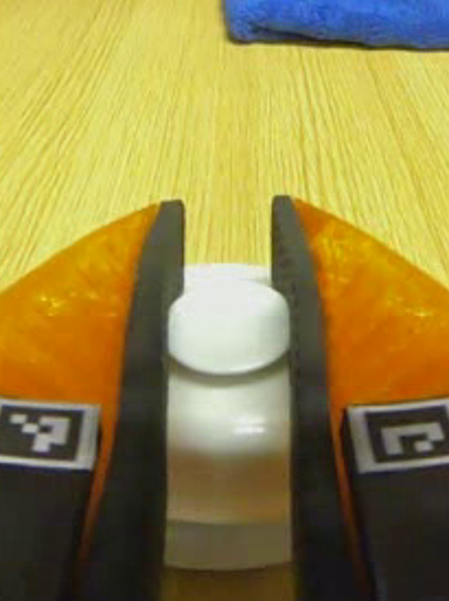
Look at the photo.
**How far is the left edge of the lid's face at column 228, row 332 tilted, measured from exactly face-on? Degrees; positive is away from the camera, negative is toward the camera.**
-3

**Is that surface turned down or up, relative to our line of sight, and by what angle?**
up by 39°

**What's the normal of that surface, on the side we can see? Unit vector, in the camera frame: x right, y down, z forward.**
x=0.04, y=-0.67, z=-0.74

